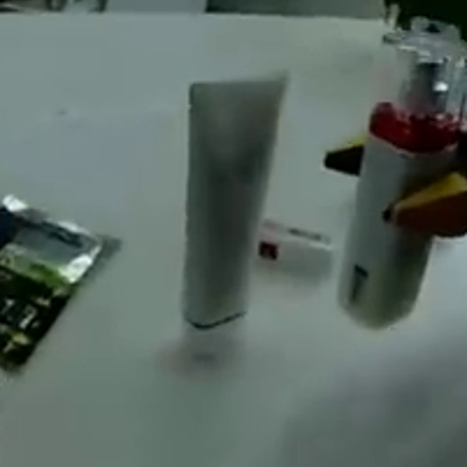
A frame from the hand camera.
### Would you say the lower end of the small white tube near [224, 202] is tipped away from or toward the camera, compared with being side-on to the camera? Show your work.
Ends: lower [213, 335]; upper [238, 69]
Axis, upper to lower (right, down, forward): (-0.09, 0.82, 0.56)
Result: Away

